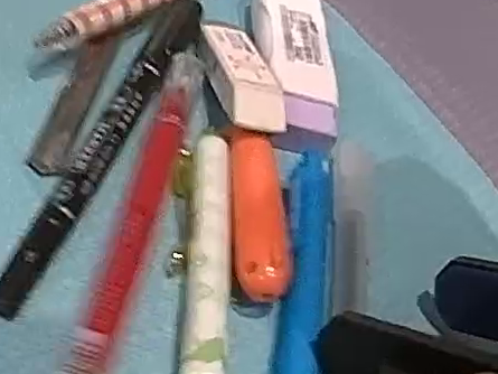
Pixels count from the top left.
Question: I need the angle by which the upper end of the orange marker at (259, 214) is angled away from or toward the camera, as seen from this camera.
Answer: 41 degrees away

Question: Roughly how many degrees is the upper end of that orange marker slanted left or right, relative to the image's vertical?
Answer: 5 degrees left

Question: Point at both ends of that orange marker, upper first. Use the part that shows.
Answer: (249, 127) and (264, 302)

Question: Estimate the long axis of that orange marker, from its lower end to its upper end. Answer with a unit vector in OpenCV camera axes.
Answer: (-0.06, -0.73, 0.68)

